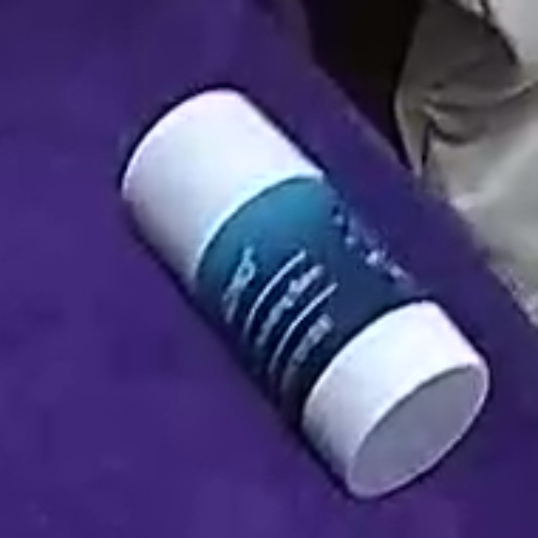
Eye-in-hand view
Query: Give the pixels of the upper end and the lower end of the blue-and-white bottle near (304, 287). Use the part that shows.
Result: (162, 116) and (438, 465)
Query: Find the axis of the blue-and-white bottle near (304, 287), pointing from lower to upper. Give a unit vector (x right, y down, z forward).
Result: (-0.57, -0.69, 0.44)
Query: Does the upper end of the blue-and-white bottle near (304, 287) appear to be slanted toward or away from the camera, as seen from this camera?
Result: Away from the camera.
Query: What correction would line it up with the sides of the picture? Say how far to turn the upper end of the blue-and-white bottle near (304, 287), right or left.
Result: Turn it 38° right.
